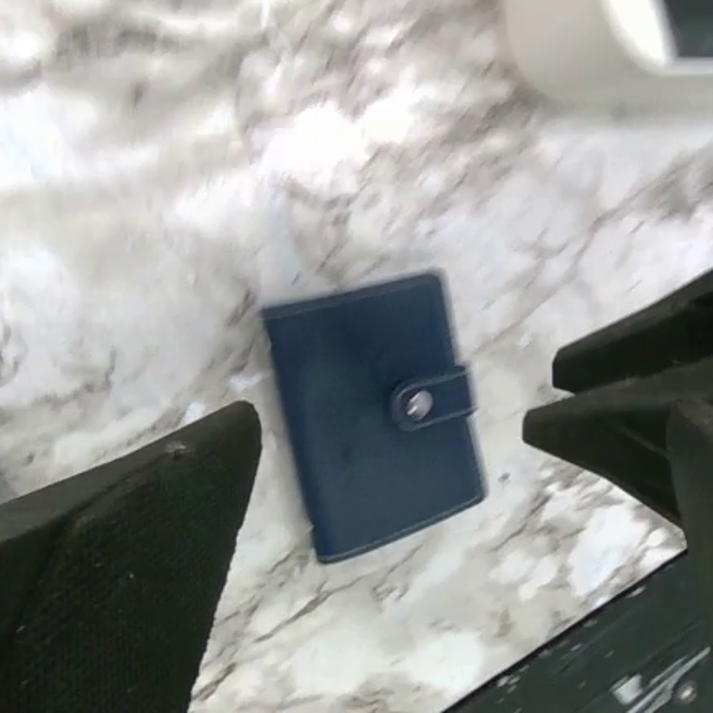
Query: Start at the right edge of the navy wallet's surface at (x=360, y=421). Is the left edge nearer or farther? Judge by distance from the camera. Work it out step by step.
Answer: Normal (right, down, forward): [0.35, 0.07, -0.93]
Result: Nearer
